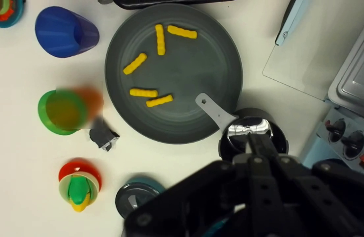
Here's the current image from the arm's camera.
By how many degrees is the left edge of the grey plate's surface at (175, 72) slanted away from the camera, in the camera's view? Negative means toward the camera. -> 12
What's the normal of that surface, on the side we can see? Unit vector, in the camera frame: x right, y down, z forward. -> x=-0.18, y=0.30, z=-0.94
